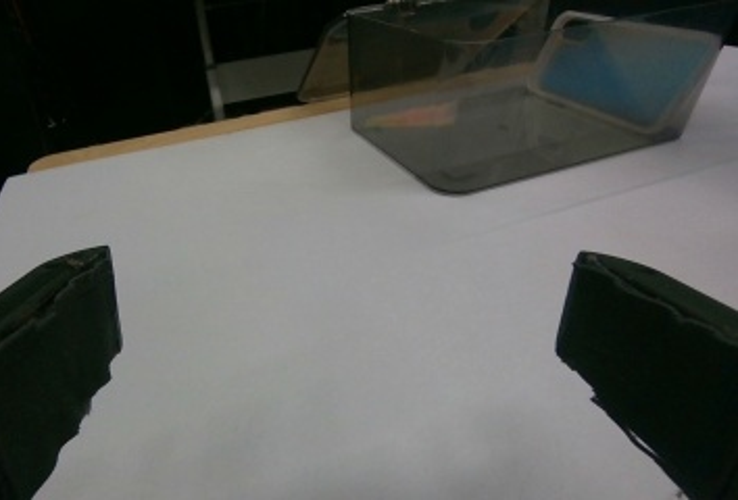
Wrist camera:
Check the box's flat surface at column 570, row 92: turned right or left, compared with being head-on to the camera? Right
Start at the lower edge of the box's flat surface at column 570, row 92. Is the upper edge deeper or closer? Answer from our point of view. Closer
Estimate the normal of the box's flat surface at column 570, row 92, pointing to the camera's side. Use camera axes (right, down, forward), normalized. x=0.44, y=0.55, z=-0.71
